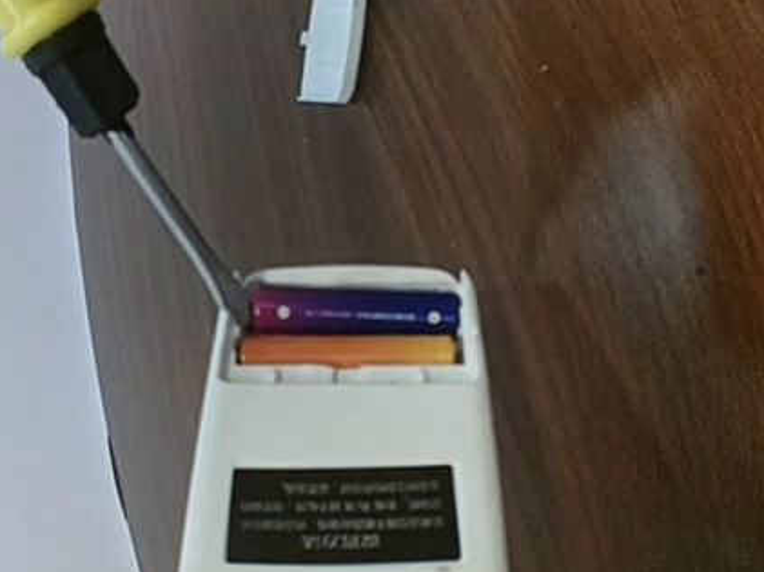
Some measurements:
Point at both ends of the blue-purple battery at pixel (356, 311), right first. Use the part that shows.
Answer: (459, 314) and (253, 309)
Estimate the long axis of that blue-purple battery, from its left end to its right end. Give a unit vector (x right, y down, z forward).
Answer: x=1.00, y=0.03, z=0.06
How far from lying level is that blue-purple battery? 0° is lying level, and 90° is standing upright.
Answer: 54°
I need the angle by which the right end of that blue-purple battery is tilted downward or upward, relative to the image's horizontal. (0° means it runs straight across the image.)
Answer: down by 2°
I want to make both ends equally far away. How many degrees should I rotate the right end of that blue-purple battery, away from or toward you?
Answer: turn it toward me by 1°
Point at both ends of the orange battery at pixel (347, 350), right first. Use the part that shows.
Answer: (454, 351) and (240, 349)
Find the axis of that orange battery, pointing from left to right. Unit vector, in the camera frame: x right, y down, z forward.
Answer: x=1.00, y=0.01, z=0.05
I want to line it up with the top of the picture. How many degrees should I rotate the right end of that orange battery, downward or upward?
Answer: turn it up by 1°
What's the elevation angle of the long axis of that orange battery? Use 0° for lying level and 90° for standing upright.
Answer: 53°
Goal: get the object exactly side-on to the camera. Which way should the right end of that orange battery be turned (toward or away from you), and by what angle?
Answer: 0°
